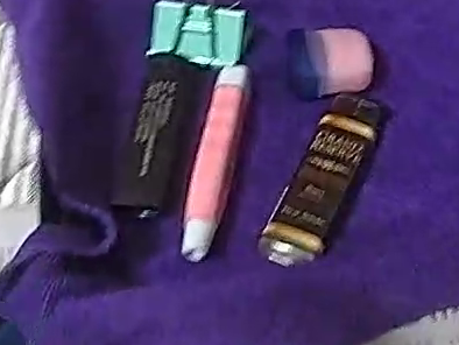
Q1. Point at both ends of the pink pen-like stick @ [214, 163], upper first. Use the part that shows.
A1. [238, 65] and [192, 261]

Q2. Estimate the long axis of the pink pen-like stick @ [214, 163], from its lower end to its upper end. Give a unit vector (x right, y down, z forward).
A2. x=0.18, y=-0.82, z=0.54

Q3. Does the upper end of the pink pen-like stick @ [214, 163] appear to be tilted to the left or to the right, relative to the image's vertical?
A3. To the right

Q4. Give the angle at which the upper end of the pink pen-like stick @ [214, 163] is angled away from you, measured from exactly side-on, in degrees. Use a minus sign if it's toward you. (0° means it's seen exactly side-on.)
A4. 34

